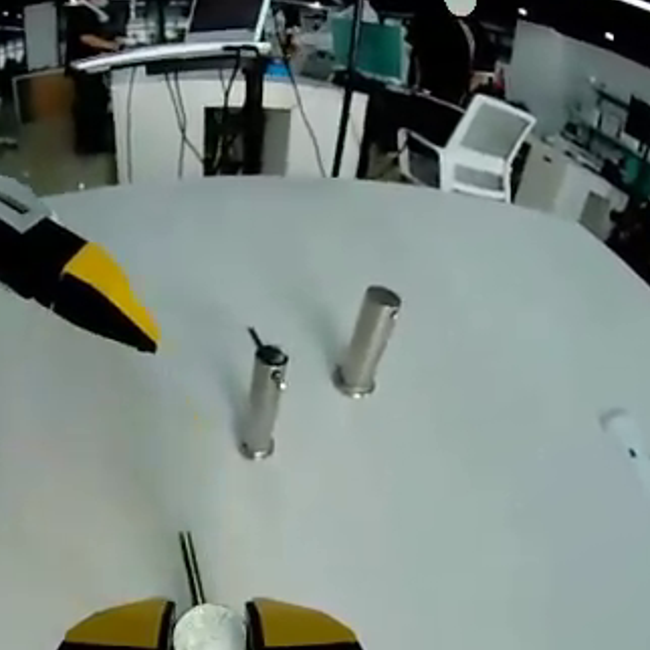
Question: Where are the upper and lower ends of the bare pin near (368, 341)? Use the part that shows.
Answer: (387, 288) and (347, 394)

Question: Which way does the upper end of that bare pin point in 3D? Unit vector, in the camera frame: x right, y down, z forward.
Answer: [0.23, -0.79, -0.57]

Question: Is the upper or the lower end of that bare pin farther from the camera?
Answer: lower

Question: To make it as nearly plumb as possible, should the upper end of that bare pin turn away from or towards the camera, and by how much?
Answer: turn it 1 degree towards the camera

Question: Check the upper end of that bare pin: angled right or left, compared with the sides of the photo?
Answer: right

